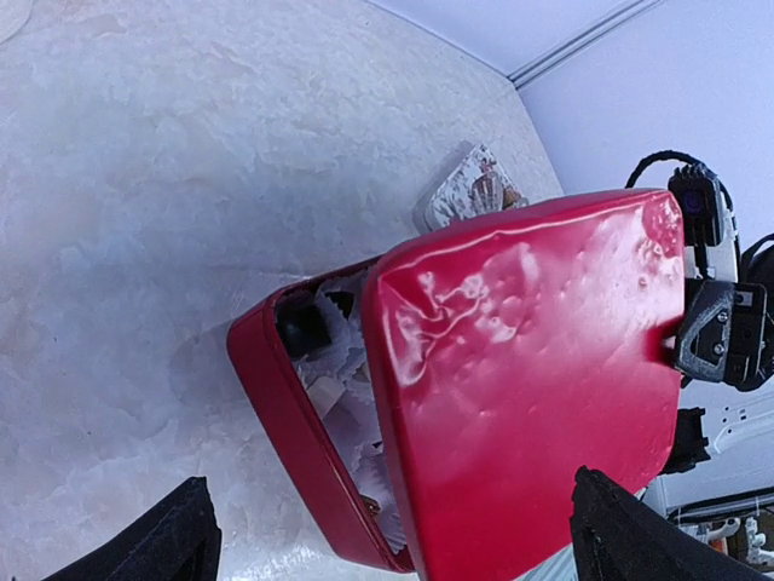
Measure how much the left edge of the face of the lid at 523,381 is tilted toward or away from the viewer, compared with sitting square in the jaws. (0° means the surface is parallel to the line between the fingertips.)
toward the viewer by 25°
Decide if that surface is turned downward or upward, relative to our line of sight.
downward
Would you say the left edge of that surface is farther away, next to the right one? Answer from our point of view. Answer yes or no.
no
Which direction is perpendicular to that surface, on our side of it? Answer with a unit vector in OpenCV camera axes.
x=0.41, y=0.09, z=-0.91
